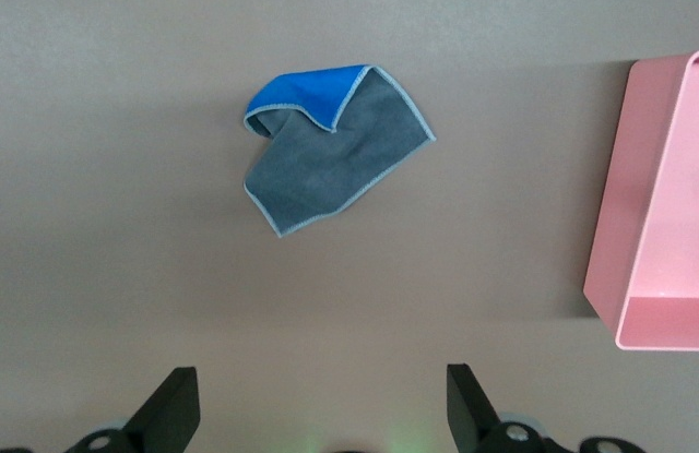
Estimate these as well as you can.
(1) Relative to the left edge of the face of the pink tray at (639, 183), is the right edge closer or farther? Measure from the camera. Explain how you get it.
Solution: Normal (right, down, forward): x=-0.99, y=-0.03, z=0.11
Result: Closer
